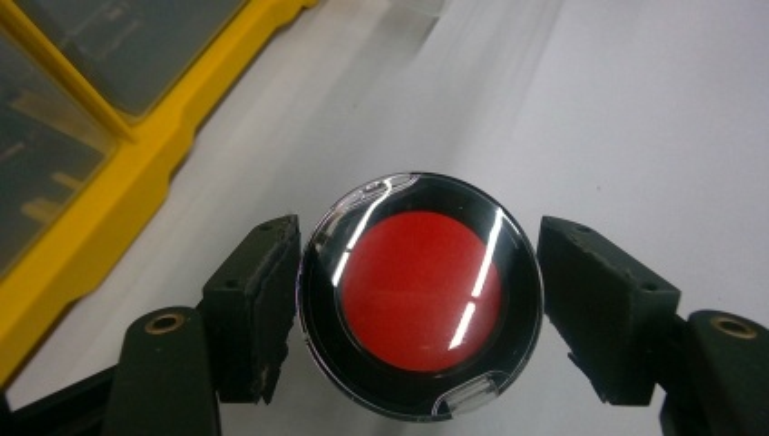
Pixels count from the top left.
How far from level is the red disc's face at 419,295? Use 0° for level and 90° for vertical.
7°

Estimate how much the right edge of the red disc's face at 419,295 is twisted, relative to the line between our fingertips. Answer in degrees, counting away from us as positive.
-1

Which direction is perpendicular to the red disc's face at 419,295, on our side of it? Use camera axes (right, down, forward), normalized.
(-0.01, -0.30, -0.95)

